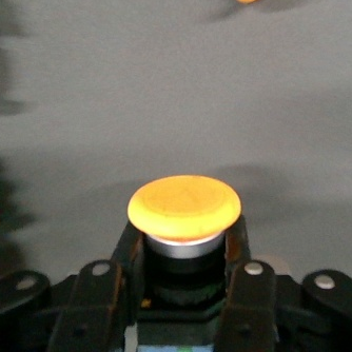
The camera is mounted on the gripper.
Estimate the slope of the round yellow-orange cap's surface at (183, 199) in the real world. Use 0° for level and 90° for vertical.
80°
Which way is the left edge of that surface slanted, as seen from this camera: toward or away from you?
Away
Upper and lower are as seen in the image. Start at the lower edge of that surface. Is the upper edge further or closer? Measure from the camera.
Further
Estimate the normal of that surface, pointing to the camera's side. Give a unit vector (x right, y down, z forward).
(-0.11, -0.87, -0.49)
